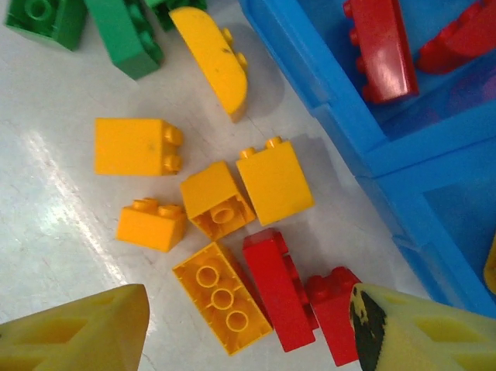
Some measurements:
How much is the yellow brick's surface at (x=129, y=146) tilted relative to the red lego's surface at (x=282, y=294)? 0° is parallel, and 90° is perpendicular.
2°
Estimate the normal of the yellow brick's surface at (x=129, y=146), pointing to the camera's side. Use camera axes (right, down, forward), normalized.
x=-0.04, y=0.01, z=-1.00
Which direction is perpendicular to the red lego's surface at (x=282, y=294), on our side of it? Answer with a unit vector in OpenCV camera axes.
x=-0.06, y=0.03, z=-1.00
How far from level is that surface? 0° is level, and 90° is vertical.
2°
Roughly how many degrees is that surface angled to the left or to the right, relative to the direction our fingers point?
left by 4°
